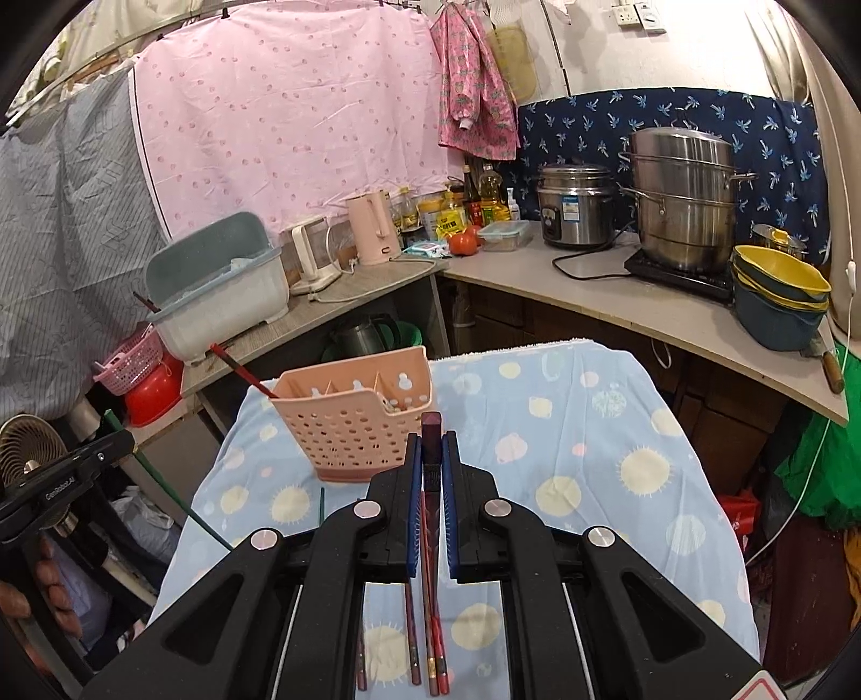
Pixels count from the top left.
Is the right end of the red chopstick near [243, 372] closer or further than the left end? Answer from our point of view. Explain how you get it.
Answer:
Ends: right [276, 399]; left [211, 344]
Axis, left to right (right, down, forward): (0.42, 0.62, 0.67)
Result: Further
